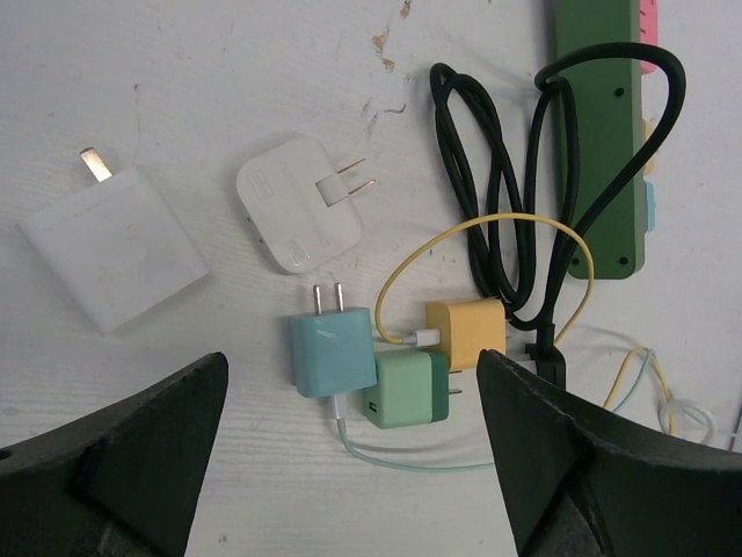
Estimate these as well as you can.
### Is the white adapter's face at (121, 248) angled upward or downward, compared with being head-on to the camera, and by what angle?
Upward by 5°

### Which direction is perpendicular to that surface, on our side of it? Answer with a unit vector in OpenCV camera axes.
[0.43, -0.03, -0.90]

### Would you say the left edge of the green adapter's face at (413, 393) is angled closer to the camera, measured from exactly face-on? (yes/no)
Yes

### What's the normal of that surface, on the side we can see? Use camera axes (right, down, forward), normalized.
[0.38, 0.01, -0.93]

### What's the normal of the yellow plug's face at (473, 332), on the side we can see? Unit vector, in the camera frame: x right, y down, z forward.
[0.39, -0.03, -0.92]

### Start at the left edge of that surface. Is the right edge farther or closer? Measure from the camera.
Farther

